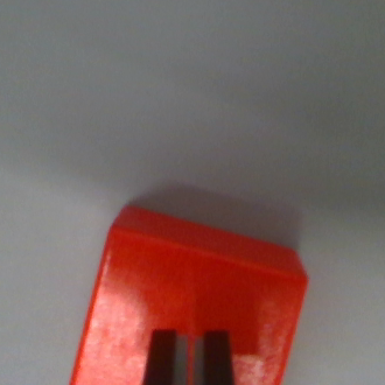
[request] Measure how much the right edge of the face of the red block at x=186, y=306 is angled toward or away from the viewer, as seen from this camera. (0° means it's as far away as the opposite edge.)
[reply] 0°
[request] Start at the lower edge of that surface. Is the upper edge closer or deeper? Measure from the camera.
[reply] Closer
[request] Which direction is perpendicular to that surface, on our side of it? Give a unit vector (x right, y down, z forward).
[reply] [0.01, 0.18, -0.98]
